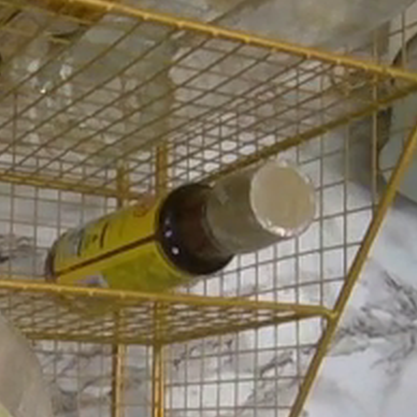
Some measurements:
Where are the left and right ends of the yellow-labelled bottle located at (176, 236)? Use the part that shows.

(48, 275) and (315, 195)

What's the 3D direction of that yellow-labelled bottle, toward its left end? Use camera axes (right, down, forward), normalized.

[-0.66, 0.20, 0.72]

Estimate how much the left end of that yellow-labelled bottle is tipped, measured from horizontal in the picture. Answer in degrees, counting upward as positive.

-17

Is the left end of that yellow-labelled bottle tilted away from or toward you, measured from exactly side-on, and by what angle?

Away by 50°

